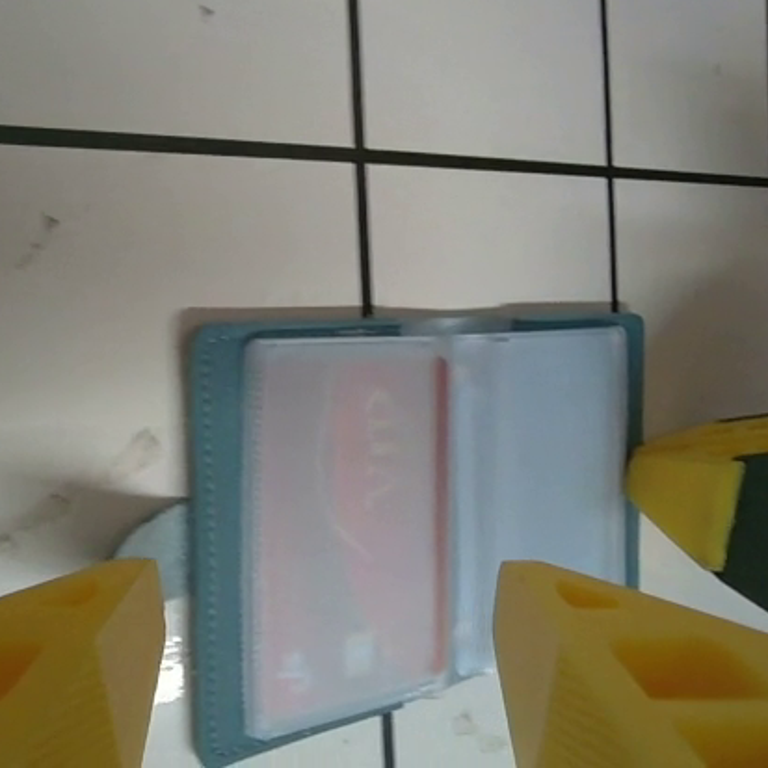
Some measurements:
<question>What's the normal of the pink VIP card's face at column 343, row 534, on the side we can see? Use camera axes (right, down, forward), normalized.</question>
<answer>x=0.54, y=0.09, z=-0.84</answer>
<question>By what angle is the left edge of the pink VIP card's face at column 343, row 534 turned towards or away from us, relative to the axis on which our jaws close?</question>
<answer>Towards by 28°.</answer>
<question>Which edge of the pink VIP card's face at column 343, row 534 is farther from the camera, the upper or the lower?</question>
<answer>Lower.</answer>
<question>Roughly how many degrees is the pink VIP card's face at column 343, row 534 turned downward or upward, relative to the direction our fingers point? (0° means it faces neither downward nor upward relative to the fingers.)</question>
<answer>Up by 25°.</answer>
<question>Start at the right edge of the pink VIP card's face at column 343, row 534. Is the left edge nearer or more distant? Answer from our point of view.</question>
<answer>Nearer.</answer>
